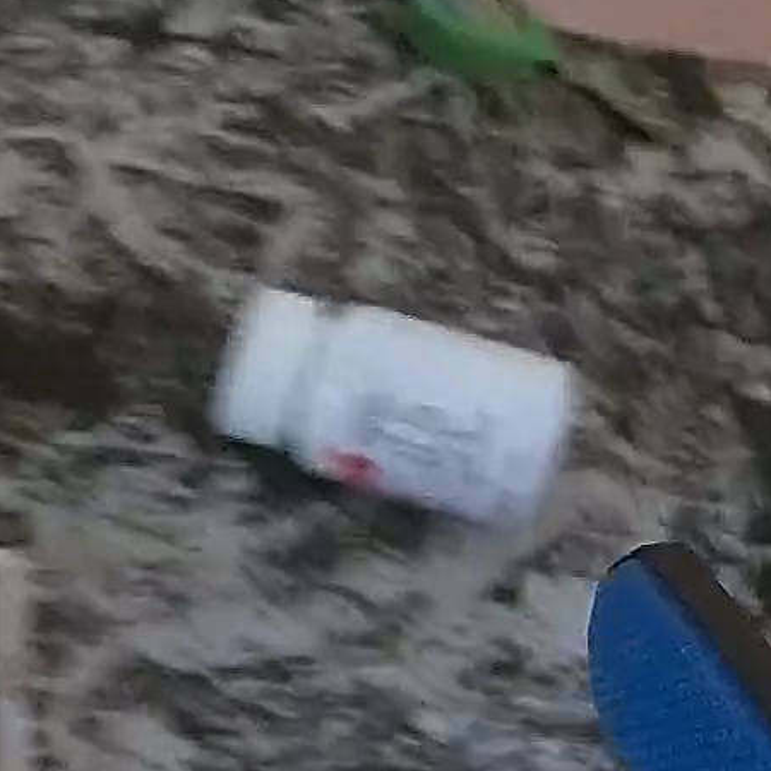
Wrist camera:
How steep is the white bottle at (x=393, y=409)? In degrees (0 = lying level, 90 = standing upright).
0 deg
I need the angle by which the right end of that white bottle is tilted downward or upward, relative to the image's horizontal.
Downward by 19 deg
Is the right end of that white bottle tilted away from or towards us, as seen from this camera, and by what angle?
Away from us by 1 deg
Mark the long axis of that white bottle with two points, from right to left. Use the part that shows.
(x=563, y=466) and (x=222, y=350)
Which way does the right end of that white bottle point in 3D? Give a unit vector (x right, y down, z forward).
(0.95, 0.33, 0.00)
